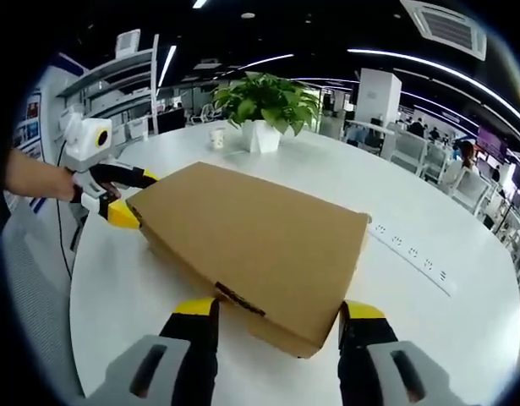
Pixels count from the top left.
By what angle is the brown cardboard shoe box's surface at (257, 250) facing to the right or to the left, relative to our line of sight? left by 3°
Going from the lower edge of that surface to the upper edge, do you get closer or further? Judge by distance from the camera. further
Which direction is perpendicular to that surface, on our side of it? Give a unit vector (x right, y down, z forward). [-0.01, -0.83, -0.56]
